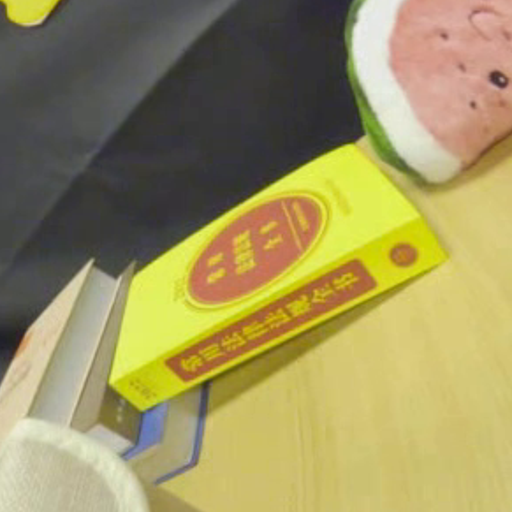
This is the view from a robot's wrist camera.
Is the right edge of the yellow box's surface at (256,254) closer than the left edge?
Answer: yes
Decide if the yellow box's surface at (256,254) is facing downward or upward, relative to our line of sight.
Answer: upward
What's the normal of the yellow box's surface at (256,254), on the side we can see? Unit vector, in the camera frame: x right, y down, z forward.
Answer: x=-0.58, y=-0.69, z=-0.44
